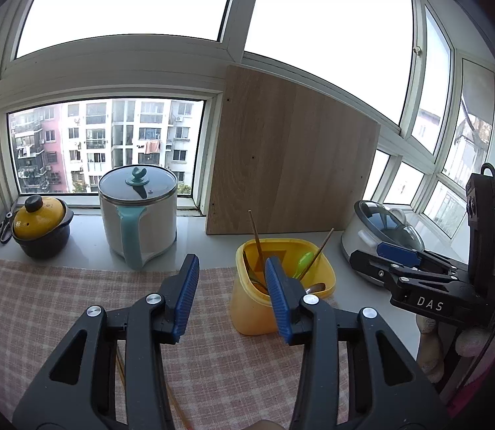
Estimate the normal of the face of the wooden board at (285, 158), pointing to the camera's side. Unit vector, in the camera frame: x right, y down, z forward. [0.33, 0.44, -0.83]
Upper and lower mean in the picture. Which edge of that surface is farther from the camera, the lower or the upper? the lower edge
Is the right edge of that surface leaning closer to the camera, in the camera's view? no
